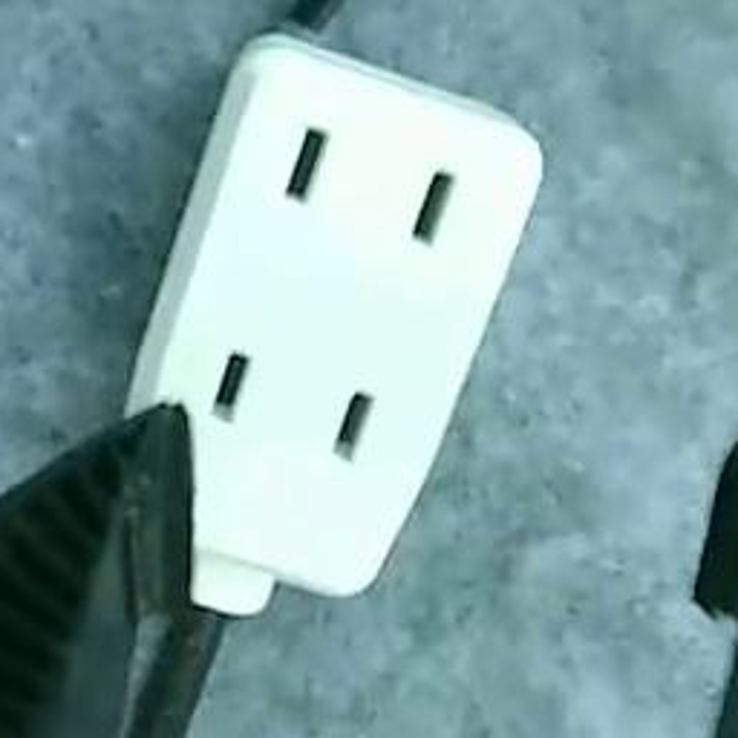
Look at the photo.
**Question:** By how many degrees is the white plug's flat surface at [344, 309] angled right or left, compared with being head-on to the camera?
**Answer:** 1 deg right

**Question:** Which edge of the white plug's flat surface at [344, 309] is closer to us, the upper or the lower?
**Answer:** upper

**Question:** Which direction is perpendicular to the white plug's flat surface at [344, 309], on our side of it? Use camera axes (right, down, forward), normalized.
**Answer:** [0.03, 0.31, -0.95]

